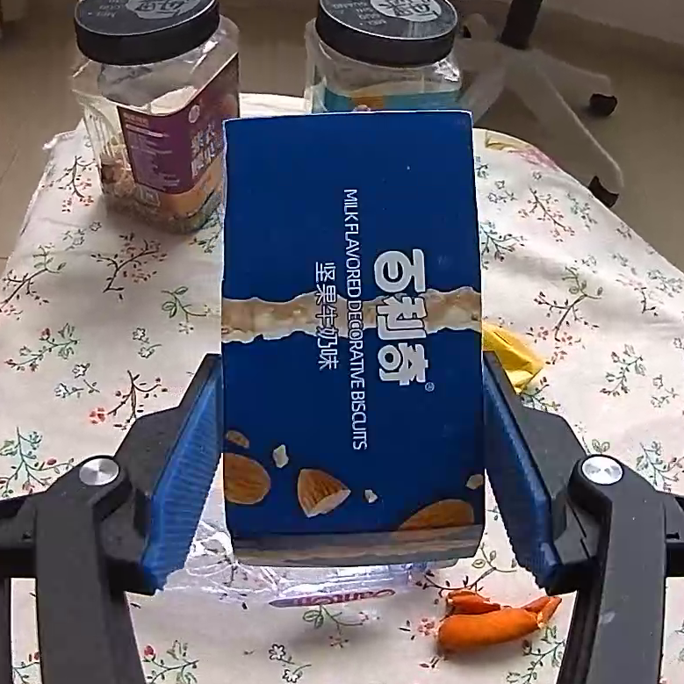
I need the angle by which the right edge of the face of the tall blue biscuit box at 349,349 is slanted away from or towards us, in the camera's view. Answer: Towards by 1 degree.
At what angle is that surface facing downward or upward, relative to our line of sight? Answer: Down by 2 degrees.
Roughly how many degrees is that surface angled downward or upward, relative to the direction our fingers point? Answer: Up by 26 degrees.
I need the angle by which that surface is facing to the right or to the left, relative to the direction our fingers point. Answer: Left by 2 degrees.
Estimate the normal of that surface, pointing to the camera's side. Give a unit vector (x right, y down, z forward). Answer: [-0.03, 0.01, -1.00]
